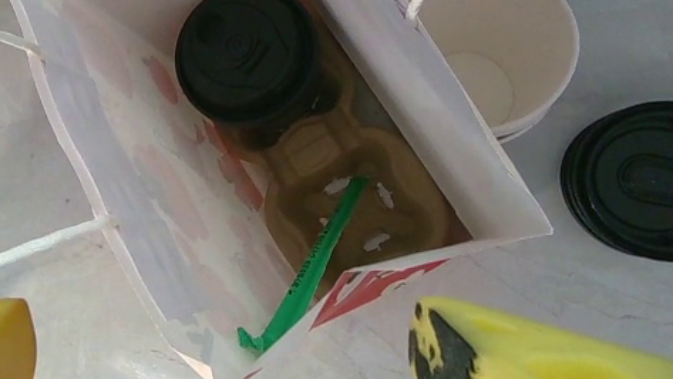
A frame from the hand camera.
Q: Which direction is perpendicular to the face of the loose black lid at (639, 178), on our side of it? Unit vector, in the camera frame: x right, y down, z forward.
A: [-0.08, 0.07, -0.99]
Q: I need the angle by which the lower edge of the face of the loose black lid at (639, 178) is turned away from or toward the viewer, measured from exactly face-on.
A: Away by 2 degrees.
